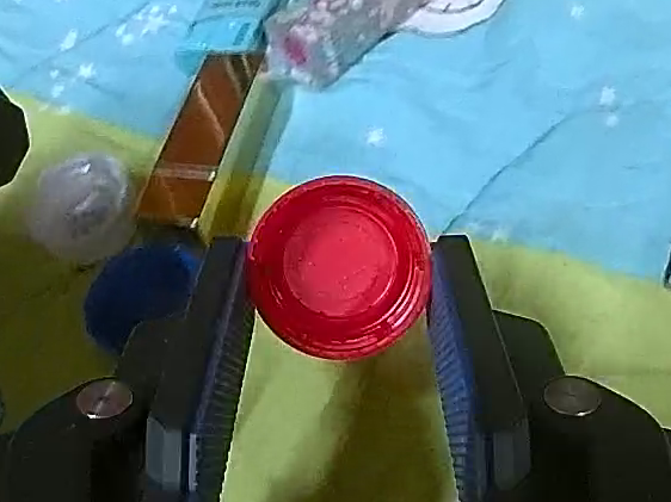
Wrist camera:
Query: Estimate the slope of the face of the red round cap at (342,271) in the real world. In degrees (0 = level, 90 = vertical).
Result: 31°.
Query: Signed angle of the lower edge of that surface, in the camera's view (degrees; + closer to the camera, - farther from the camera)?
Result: 1
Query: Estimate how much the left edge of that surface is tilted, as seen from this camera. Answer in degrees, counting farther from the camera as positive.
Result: 8
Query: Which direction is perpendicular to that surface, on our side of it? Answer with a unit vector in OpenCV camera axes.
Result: [-0.15, -0.04, -0.99]
